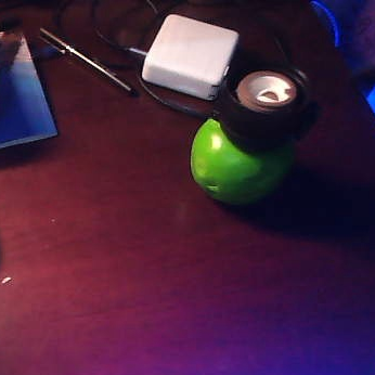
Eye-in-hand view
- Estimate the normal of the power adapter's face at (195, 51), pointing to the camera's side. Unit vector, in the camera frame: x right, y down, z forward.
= (0.20, -0.56, -0.80)
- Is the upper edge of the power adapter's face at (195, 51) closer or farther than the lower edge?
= Farther.
